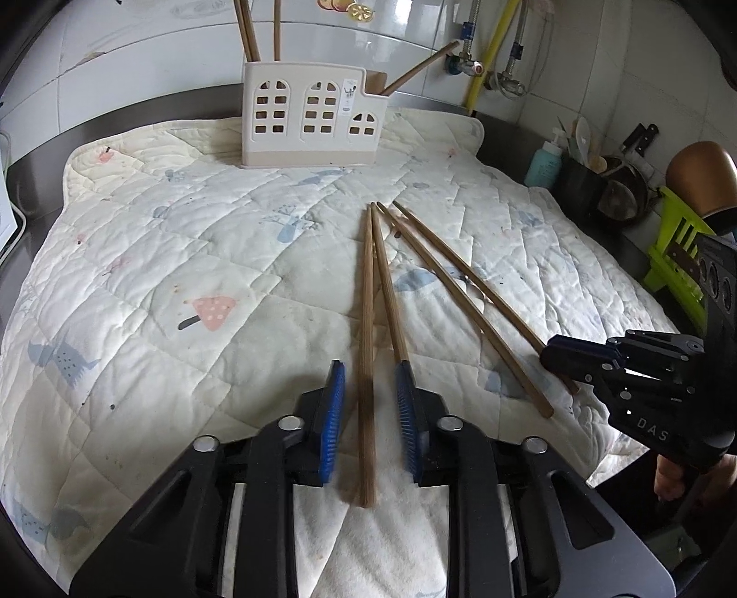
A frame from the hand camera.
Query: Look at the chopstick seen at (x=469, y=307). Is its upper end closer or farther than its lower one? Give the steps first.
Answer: Ends: upper (x=378, y=203); lower (x=550, y=417)
Axis, lower to upper (right, down, forward): x=-0.40, y=-0.69, z=0.60
Result: farther
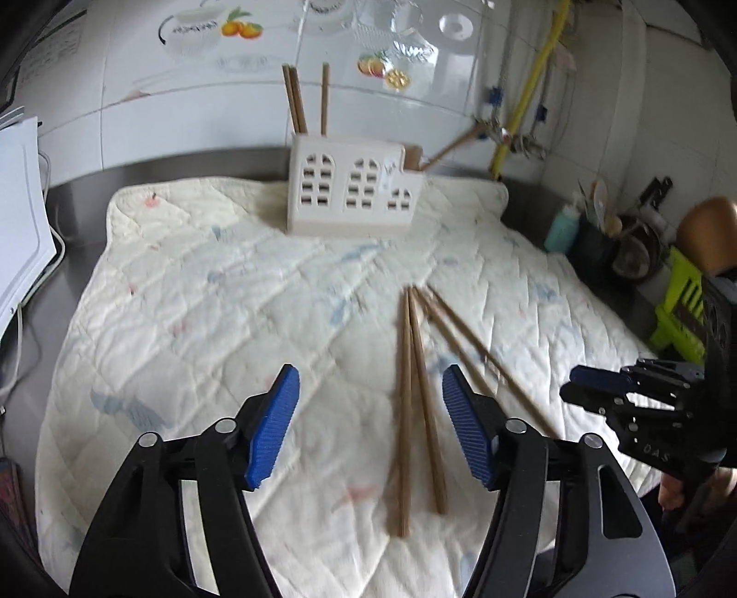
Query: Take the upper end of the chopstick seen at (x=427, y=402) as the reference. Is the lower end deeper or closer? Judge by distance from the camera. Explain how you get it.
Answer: Ends: lower (x=442, y=514); upper (x=407, y=288)
Axis, upper to lower (right, down, forward): x=0.01, y=0.62, z=-0.78
Result: closer
